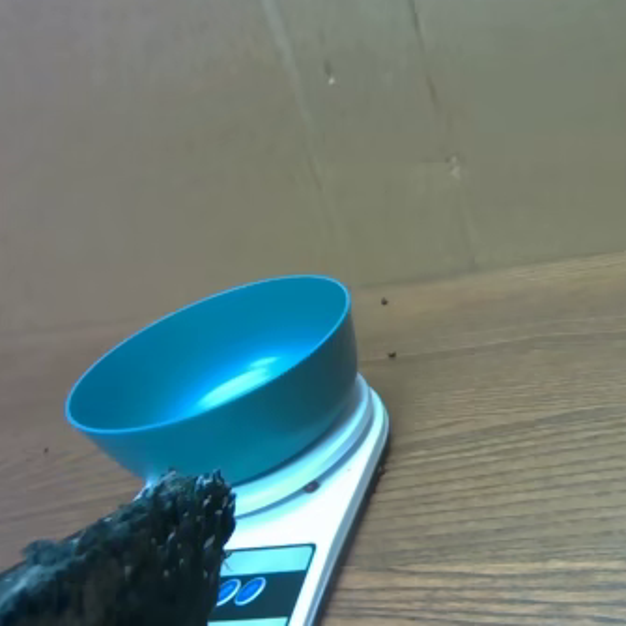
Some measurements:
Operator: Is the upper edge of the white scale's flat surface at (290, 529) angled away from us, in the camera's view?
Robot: Yes.
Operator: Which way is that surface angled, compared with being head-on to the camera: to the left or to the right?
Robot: To the left.
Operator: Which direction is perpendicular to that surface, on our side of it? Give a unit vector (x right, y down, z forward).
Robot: x=-0.34, y=-0.83, z=-0.45
